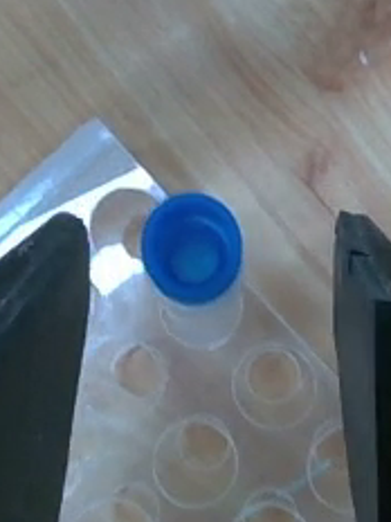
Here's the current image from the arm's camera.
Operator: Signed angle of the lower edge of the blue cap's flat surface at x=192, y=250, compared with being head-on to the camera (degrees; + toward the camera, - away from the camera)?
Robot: 0
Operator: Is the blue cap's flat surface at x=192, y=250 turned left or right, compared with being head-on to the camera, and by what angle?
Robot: 0°.
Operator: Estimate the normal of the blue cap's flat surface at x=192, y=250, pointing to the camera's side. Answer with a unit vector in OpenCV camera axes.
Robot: (0.00, 0.02, -1.00)
